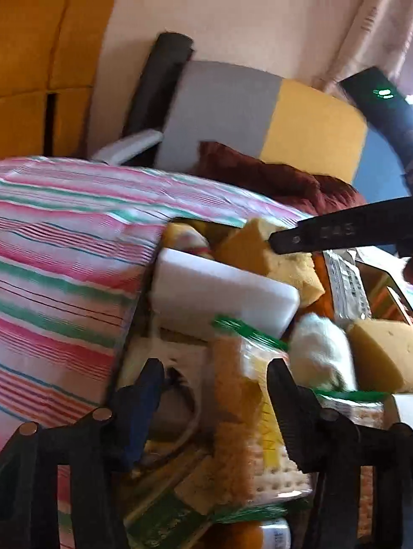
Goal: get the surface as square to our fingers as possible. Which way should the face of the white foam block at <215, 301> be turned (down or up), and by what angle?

0 degrees.

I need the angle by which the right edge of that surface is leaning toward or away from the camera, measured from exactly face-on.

Away from the camera by 4 degrees.

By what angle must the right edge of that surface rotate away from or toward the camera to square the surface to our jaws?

Turn it toward the camera by 3 degrees.

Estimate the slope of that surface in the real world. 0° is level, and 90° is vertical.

61 degrees.

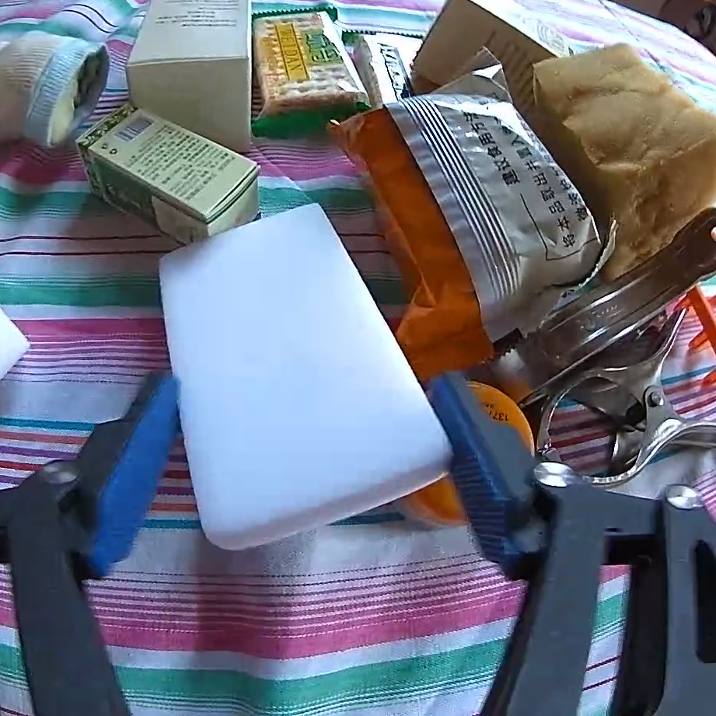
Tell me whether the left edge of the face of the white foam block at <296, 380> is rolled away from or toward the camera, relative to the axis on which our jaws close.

Away from the camera.

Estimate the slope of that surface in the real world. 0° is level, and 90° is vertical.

18 degrees.

